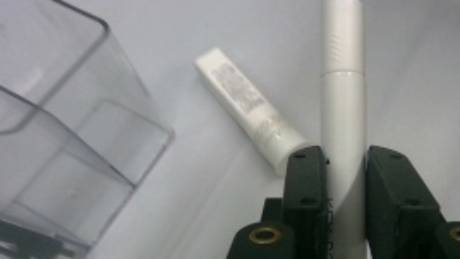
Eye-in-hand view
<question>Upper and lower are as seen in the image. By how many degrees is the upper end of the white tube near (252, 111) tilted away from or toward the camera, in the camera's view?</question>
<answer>33° away</answer>
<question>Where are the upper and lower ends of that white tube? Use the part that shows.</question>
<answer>(202, 54) and (296, 163)</answer>
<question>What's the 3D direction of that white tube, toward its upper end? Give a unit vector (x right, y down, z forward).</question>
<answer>x=-0.54, y=-0.66, z=0.52</answer>
